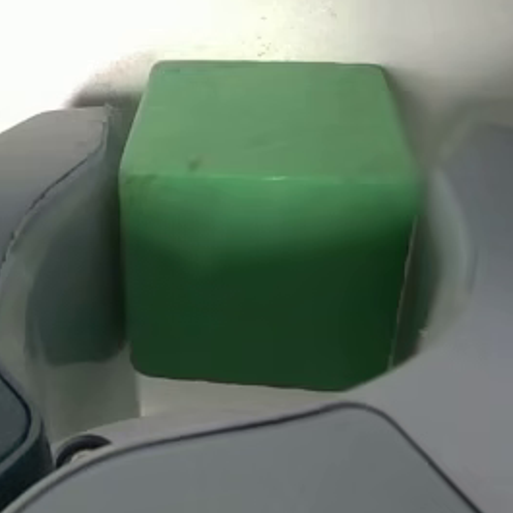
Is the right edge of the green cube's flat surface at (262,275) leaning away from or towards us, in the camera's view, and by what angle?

0°.

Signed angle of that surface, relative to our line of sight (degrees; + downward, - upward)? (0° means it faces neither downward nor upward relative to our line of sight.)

34

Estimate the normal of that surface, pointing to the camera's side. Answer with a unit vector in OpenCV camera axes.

[-0.01, 0.54, -0.84]

